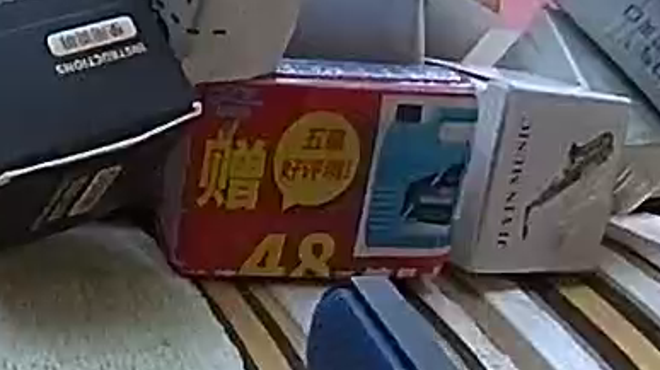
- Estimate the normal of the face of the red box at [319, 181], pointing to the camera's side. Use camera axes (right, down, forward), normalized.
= x=0.35, y=0.32, z=-0.88
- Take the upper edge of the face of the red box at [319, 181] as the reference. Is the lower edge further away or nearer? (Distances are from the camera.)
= further away
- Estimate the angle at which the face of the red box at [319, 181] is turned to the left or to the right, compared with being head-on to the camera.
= 21° right
